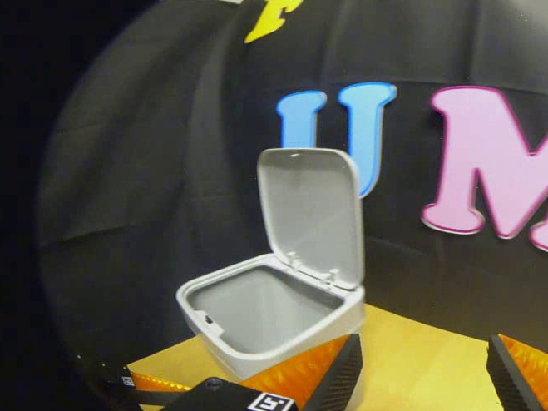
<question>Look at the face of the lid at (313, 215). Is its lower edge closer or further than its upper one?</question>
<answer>further</answer>
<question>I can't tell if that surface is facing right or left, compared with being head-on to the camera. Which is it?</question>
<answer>left</answer>
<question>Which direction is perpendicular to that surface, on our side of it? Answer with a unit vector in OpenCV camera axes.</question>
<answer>x=-0.83, y=0.26, z=-0.50</answer>
